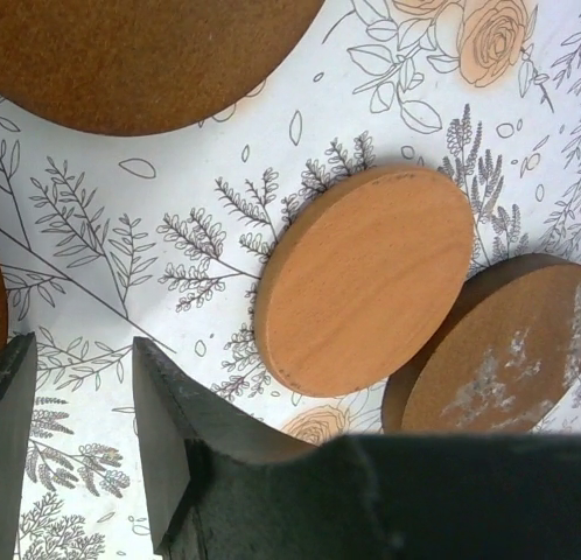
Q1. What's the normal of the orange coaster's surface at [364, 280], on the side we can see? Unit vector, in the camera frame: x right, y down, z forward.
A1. (0.59, 0.40, -0.70)

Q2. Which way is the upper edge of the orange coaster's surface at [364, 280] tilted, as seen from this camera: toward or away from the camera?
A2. Toward the camera

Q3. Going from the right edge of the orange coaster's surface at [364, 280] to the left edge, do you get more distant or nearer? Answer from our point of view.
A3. Nearer

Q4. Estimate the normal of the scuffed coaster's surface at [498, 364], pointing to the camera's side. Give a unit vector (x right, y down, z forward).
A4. (0.59, 0.41, -0.70)

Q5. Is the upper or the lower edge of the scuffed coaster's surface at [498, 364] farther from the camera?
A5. The lower edge

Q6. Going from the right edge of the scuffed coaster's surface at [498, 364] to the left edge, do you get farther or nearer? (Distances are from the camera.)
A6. Nearer

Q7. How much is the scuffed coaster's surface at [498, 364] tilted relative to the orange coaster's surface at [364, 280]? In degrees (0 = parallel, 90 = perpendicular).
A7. 0 degrees

